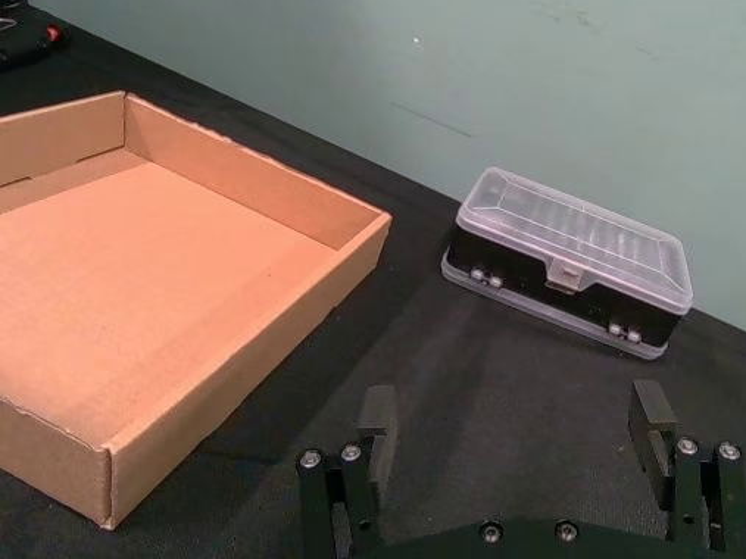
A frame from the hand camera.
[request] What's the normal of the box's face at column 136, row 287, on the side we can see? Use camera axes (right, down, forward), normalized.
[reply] (0.23, -0.77, -0.59)
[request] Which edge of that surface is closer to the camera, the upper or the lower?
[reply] Lower.
